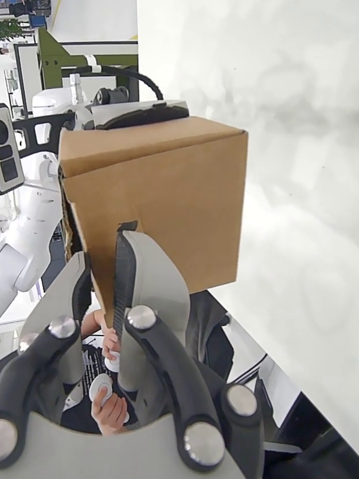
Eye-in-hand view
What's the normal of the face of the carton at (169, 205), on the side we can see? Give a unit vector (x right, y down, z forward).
(0.36, 0.41, -0.84)
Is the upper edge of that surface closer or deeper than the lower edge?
Closer
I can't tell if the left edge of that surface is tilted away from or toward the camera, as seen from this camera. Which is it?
Toward the camera
